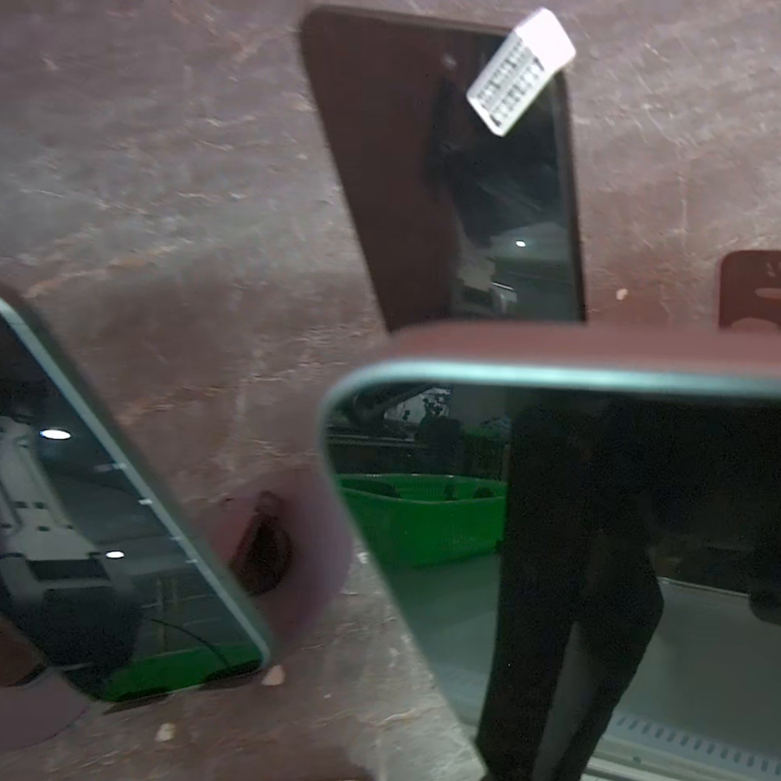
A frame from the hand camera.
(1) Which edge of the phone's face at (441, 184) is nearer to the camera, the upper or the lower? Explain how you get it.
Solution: Normal (right, down, forward): (-0.60, 0.51, -0.62)
Result: Upper.
